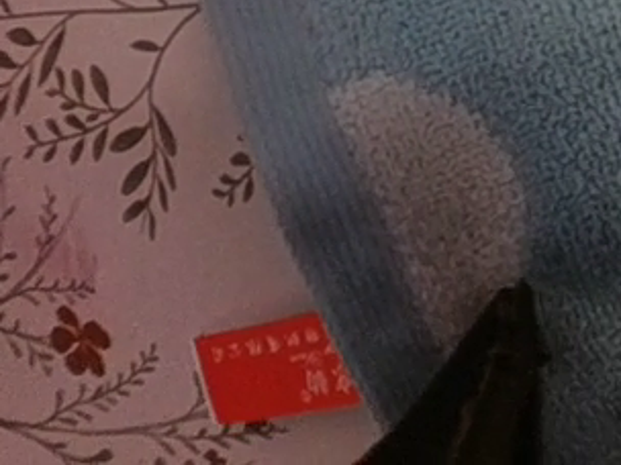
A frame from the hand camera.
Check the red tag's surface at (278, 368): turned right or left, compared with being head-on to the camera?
Left.
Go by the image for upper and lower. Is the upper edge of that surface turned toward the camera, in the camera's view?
Yes.
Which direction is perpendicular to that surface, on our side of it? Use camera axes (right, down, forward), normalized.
x=-0.43, y=0.11, z=-0.90
